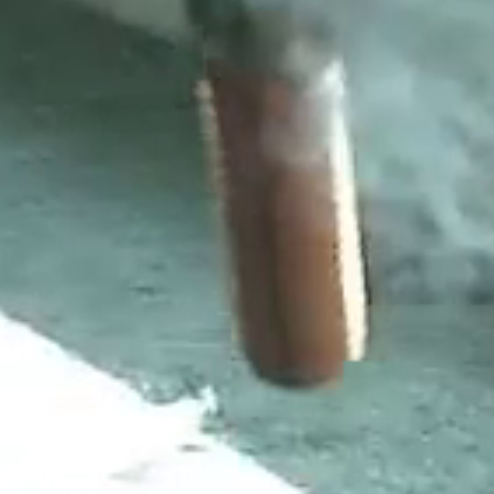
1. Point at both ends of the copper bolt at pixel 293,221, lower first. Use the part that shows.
312,385 and 273,52
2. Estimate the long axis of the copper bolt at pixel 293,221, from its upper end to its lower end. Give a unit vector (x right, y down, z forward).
x=0.12, y=0.82, z=0.56
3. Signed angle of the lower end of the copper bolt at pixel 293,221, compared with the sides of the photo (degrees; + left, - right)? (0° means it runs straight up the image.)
-7
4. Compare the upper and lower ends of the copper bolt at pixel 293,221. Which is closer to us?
the upper end
